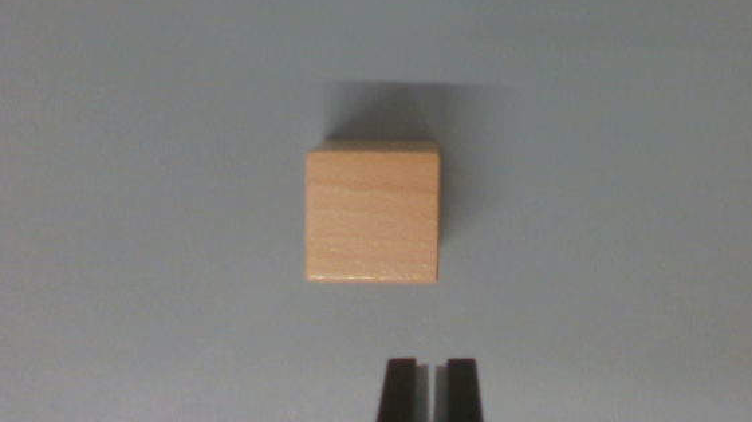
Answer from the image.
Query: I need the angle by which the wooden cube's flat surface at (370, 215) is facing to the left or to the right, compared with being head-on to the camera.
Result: 5° to the left.
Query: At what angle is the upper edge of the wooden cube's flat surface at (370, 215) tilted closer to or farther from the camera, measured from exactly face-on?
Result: 10° closer to the camera.
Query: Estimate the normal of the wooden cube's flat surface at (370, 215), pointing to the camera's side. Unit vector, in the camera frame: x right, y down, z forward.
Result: [-0.09, 0.18, -0.98]
